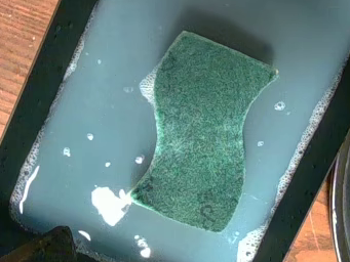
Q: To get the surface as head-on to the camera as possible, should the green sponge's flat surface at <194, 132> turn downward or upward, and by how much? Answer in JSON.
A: {"turn": "up", "degrees": 7}
